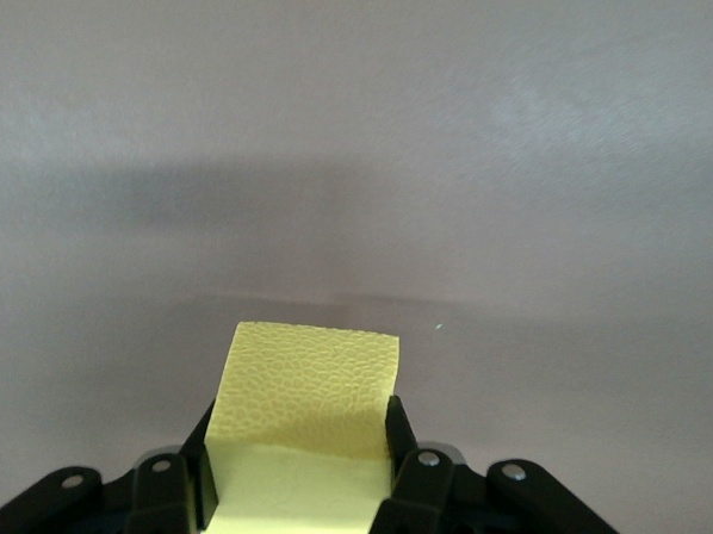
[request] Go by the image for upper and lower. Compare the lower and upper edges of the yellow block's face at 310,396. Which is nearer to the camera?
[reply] Lower.
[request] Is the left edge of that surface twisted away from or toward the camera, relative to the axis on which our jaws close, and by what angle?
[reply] 5 degrees toward.
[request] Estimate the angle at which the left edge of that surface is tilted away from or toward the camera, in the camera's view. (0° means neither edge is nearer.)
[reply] 4 degrees toward.
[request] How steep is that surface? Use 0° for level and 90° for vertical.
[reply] 73 degrees.
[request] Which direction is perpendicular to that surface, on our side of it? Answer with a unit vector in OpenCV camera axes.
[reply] [0.10, -0.86, -0.49]
